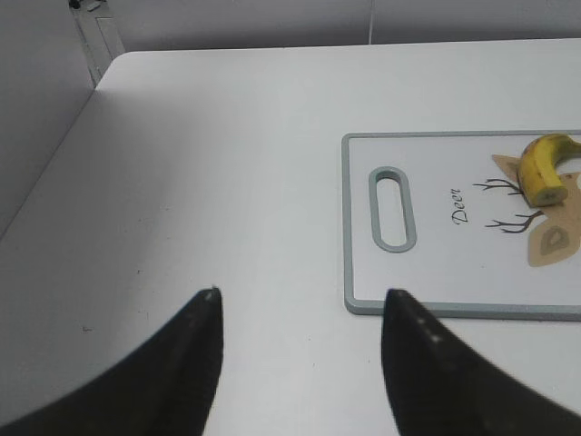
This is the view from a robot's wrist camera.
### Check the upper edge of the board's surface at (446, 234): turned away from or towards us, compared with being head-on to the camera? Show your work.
Normal (right, down, forward): (-0.08, -0.63, -0.77)
Result: away from us

